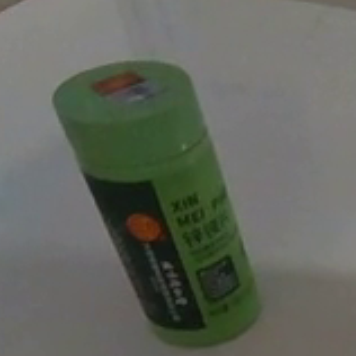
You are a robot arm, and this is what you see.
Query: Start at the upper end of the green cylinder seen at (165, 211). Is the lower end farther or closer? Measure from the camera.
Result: Farther
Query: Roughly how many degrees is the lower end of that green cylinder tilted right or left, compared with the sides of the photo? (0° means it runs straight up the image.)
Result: Right by 20°
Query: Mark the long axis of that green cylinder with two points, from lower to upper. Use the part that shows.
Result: (213, 344) and (111, 63)
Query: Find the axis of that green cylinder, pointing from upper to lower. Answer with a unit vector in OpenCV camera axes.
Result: x=0.23, y=0.87, z=0.44
